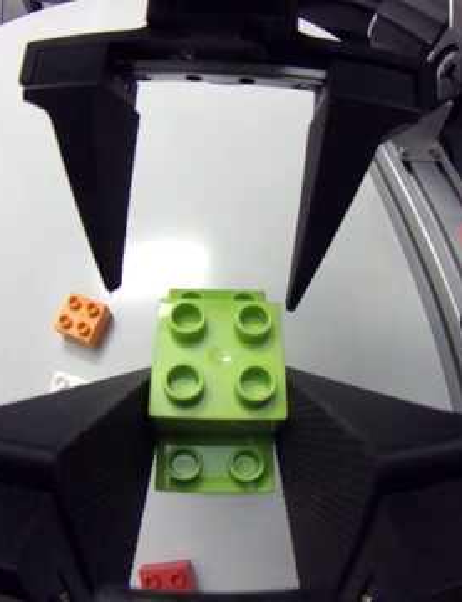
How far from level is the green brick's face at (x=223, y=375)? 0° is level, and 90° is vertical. 5 degrees
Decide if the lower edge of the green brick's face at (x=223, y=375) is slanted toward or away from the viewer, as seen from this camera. toward
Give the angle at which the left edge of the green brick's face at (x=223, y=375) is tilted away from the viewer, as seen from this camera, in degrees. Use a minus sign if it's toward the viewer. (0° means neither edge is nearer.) -1
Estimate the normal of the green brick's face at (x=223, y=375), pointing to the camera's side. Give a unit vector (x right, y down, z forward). [0.04, -0.50, -0.87]
